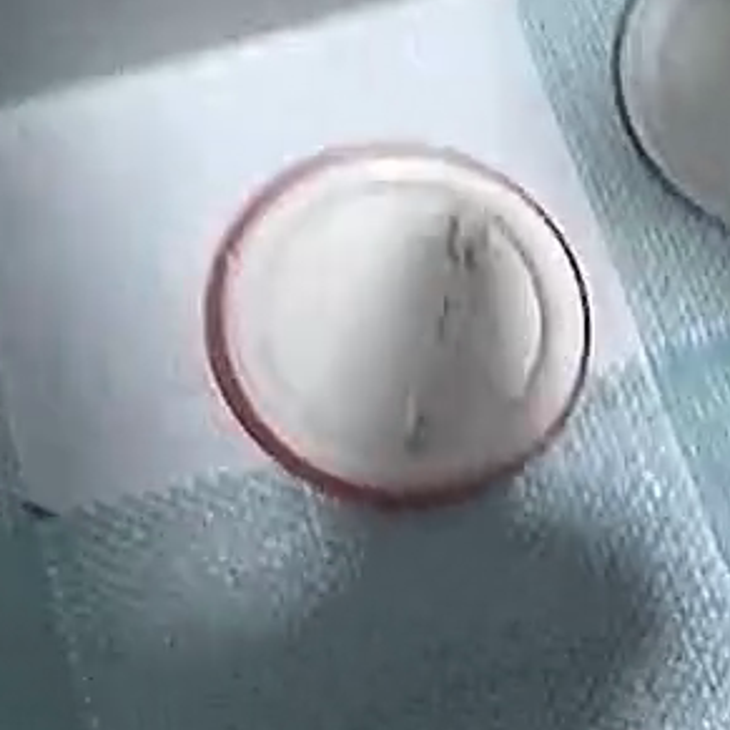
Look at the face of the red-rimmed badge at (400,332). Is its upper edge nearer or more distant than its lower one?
More distant.
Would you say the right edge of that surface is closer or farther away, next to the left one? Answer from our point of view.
Farther away.
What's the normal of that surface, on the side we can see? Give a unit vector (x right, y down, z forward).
(0.15, -0.26, -0.95)
